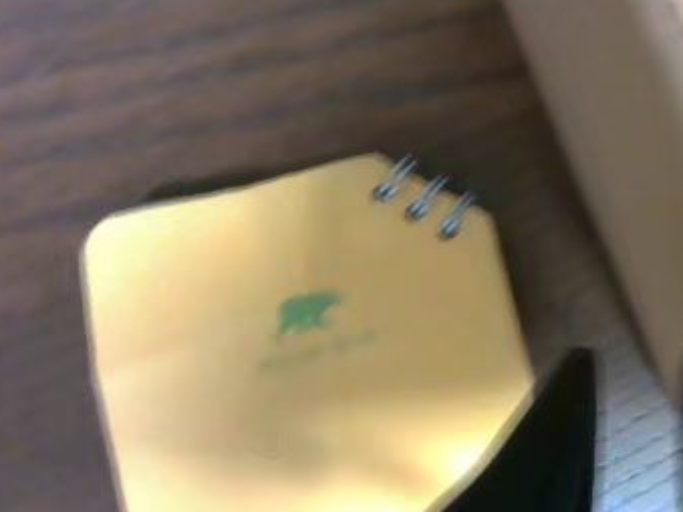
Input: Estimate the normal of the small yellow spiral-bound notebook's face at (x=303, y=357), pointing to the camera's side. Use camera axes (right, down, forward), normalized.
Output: (-0.24, -0.10, -0.97)
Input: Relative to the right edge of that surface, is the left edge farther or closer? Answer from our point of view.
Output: Farther.
